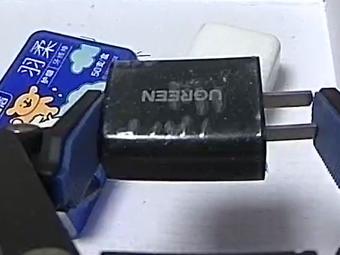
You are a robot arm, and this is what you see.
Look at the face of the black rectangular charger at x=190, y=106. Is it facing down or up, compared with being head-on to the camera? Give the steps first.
Normal (right, down, forward): (-0.10, -0.55, -0.83)
Result: up
